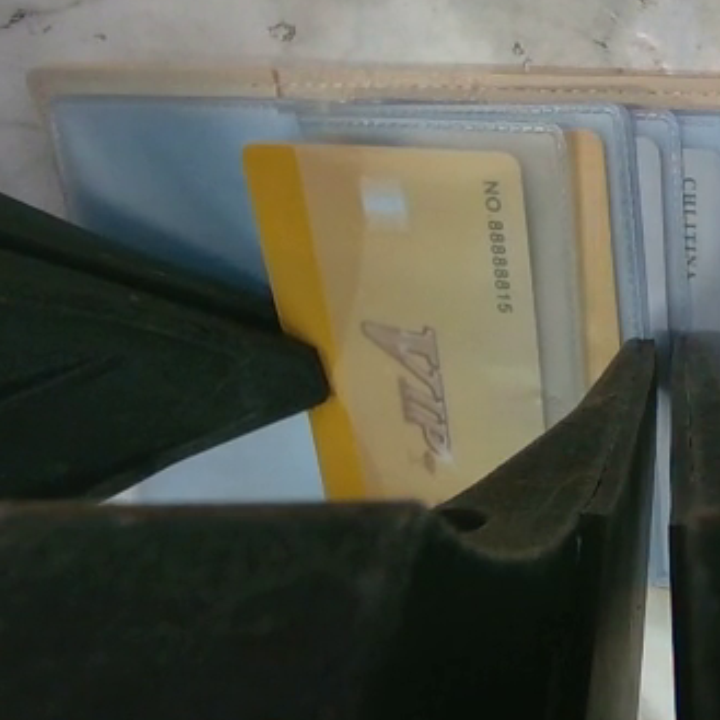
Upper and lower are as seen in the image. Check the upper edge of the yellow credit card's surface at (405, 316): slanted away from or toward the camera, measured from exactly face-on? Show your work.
Normal (right, down, forward): (-0.51, 0.42, -0.75)
Result: Toward the camera.
